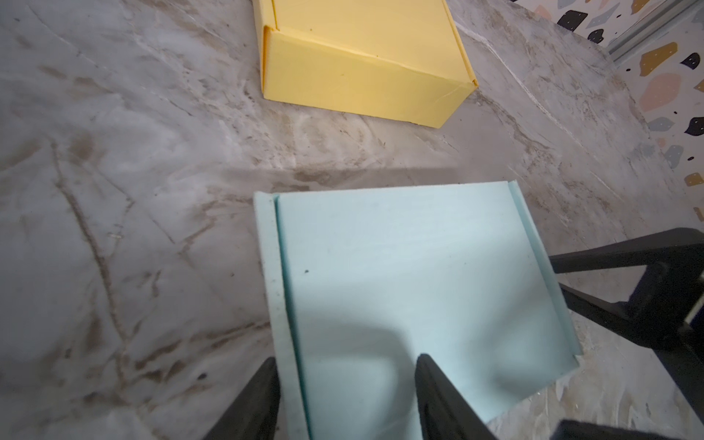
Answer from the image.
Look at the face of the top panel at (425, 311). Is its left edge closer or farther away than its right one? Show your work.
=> Normal (right, down, forward): [0.36, -0.35, -0.87]
Result: Closer.
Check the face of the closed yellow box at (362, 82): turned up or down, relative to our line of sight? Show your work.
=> Normal (right, down, forward): [0.21, 0.91, -0.36]
Result: Down.
